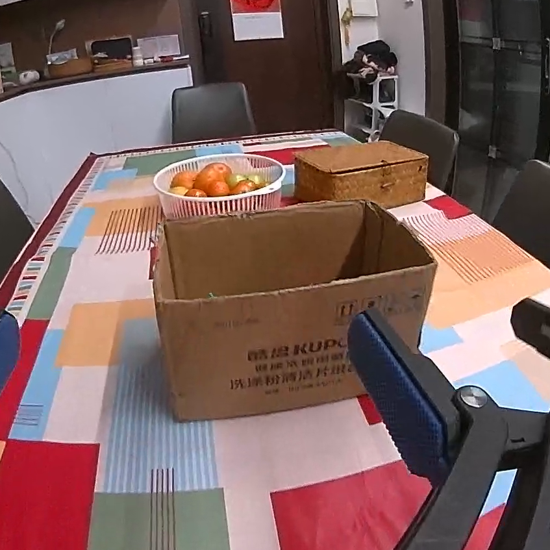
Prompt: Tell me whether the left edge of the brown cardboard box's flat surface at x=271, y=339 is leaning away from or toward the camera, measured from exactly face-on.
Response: Toward.

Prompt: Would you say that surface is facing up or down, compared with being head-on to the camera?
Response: Down.

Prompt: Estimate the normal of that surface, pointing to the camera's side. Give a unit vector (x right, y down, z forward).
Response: x=0.19, y=0.55, z=-0.81

